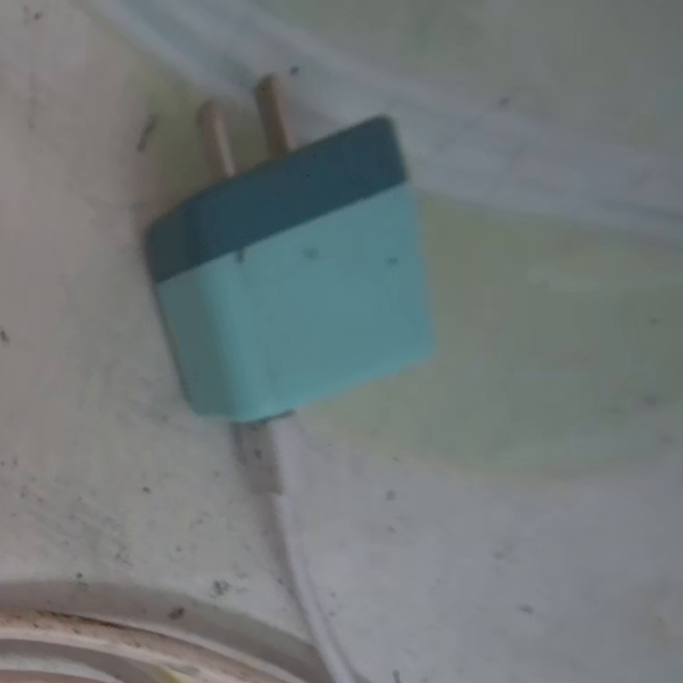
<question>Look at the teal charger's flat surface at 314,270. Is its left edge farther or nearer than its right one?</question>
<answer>Nearer.</answer>
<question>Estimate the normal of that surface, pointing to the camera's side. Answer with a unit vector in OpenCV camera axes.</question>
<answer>[0.57, -0.01, -0.82]</answer>
